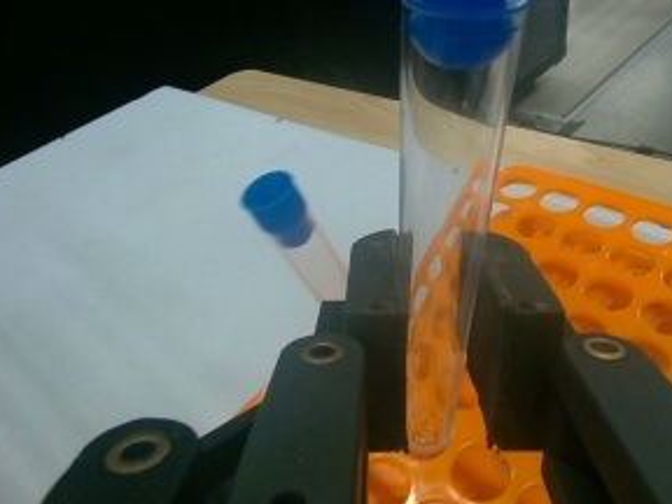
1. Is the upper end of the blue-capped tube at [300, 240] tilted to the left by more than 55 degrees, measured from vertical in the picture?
Nope
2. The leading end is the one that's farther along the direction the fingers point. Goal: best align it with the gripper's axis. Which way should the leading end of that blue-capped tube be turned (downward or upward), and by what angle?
Turn it 53 degrees up
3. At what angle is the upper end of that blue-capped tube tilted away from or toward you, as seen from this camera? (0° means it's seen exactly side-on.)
43 degrees toward
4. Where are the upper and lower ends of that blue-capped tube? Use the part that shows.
[257, 178] and [342, 299]
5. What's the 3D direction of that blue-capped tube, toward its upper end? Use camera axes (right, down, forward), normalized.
[-0.38, -0.59, -0.71]
